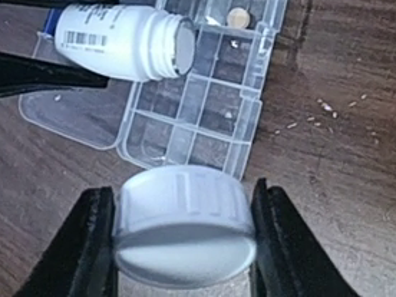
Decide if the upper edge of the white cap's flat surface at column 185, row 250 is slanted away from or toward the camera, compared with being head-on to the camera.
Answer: Toward the camera
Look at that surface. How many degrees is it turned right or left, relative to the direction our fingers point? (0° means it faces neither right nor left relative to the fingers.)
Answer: 2° right
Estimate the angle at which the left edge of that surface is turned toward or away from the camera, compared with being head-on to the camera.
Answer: 4° toward the camera
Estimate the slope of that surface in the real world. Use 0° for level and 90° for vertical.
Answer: 56°
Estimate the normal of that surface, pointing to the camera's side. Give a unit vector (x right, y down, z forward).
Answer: [0.06, 0.69, -0.72]
